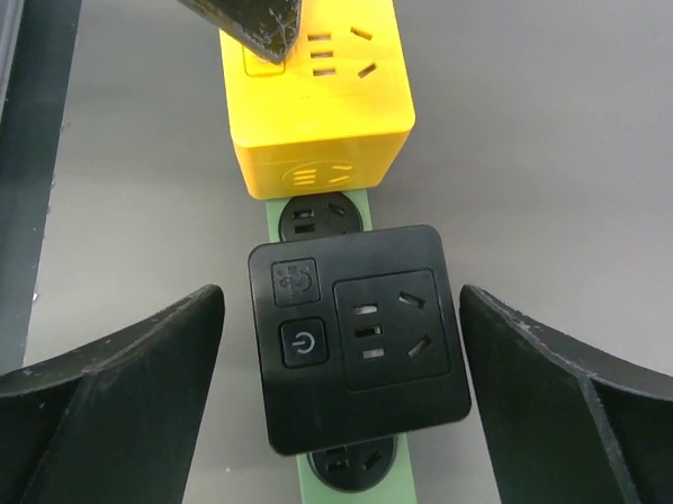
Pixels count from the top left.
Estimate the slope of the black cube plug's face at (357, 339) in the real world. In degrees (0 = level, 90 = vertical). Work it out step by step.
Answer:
Normal (right, down, forward): x=0.11, y=-0.16, z=-0.98
Up: x=0.09, y=-0.16, z=-0.98
Result: 1°
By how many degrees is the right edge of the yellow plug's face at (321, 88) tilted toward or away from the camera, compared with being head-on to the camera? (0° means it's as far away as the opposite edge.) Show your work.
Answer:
Normal (right, down, forward): x=0.10, y=-0.16, z=-0.98
Result: away by 5°
